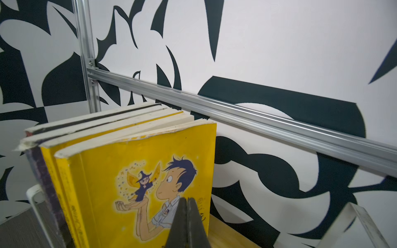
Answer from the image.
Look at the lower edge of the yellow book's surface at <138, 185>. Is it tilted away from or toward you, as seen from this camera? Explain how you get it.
Normal (right, down, forward): (0.63, 0.24, -0.74)
Result: away from me
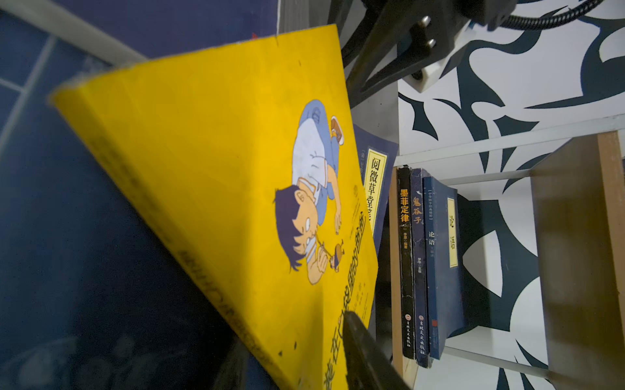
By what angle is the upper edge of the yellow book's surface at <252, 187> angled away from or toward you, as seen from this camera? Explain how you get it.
Normal (right, down, forward): (0.88, -0.02, -0.48)
Result: 3 degrees away from me
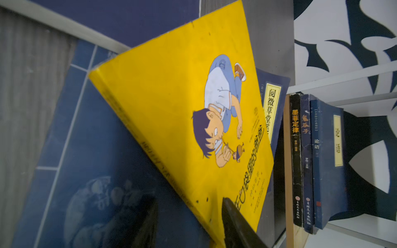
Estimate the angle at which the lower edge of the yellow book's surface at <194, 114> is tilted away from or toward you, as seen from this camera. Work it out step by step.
Normal (right, down, forward): (0.73, 0.01, -0.69)
Result: 3 degrees toward me
